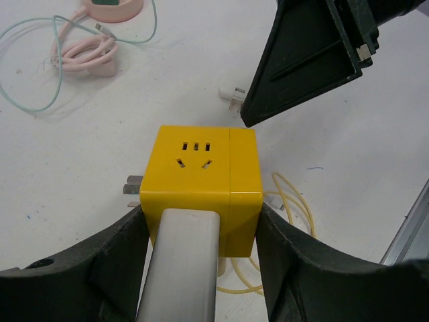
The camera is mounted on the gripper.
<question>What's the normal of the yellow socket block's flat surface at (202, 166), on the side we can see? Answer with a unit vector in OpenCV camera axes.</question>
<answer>(0.01, -0.72, -0.69)</answer>
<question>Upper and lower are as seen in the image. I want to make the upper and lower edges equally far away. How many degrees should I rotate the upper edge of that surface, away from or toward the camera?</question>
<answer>Turn it 45° toward the camera</answer>
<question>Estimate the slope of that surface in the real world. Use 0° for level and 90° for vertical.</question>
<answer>24°</answer>
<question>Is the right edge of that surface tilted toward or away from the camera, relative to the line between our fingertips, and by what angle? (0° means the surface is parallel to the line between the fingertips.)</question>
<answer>1° away</answer>
